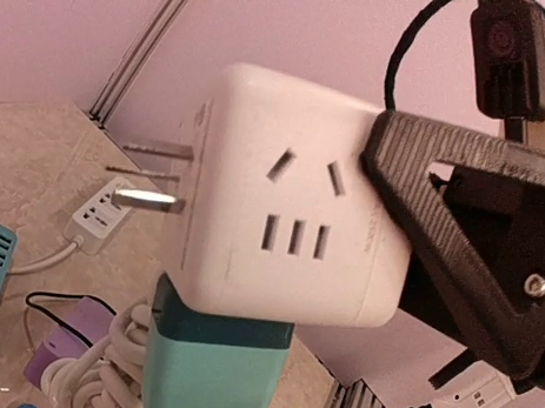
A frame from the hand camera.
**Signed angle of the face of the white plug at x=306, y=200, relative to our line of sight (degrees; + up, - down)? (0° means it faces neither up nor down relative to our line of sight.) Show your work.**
Normal (right, down, forward): (0.33, 0.11, -0.94)
Result: -7

